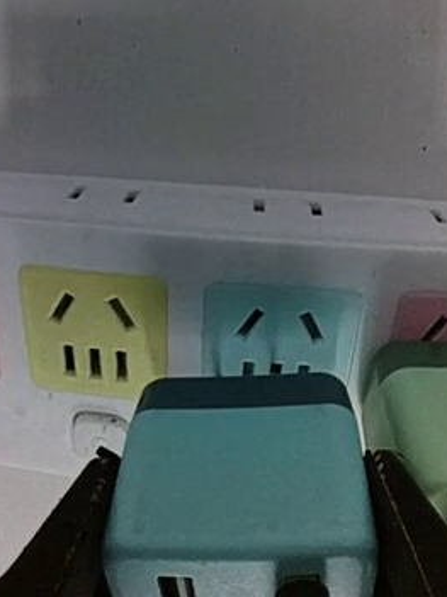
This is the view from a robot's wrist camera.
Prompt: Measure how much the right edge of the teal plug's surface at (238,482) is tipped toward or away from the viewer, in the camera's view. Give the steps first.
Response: Normal (right, down, forward): x=-0.04, y=-0.85, z=-0.52
Result: toward the viewer by 2 degrees

